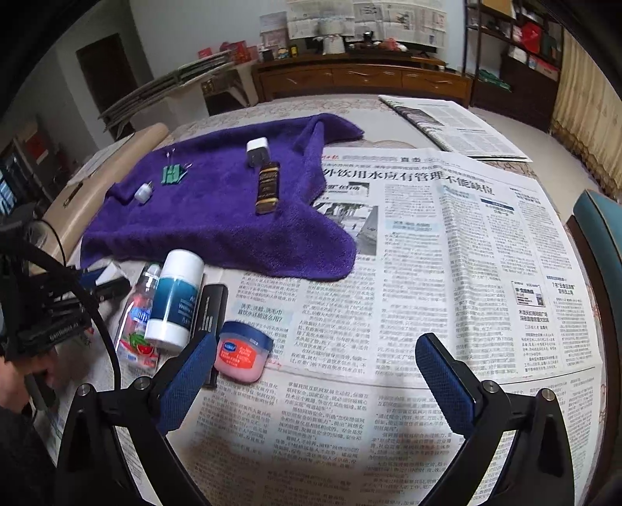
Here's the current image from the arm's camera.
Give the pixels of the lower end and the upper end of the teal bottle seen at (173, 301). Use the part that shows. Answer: (163, 352) and (188, 251)
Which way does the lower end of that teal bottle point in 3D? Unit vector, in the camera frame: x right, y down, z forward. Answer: [0.01, 0.81, -0.59]
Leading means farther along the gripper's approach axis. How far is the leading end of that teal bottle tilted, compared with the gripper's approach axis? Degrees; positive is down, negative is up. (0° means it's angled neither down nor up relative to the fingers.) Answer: -42
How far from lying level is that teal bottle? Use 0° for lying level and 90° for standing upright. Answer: 1°
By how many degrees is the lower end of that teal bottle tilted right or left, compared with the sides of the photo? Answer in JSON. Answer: {"direction": "left", "degrees": 14}
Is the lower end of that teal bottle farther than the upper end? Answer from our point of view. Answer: no
